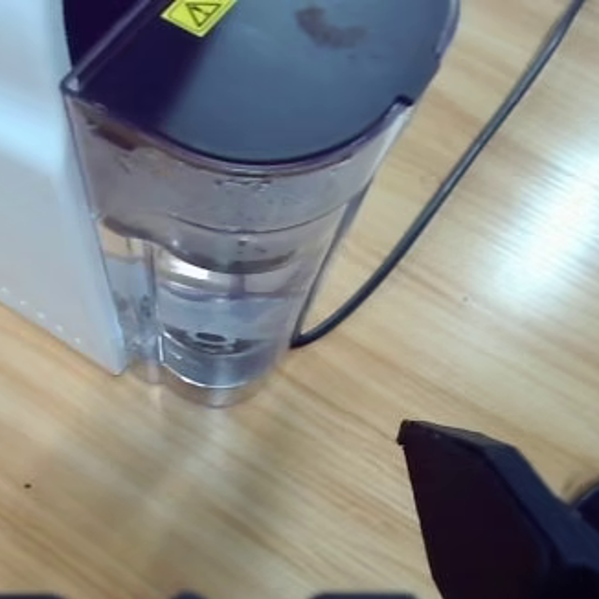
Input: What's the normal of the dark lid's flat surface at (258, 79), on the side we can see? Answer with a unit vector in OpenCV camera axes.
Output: [0.19, -0.51, -0.84]
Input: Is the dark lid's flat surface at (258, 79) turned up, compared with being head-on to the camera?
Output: yes
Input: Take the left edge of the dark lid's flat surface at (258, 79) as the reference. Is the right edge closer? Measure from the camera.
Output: no
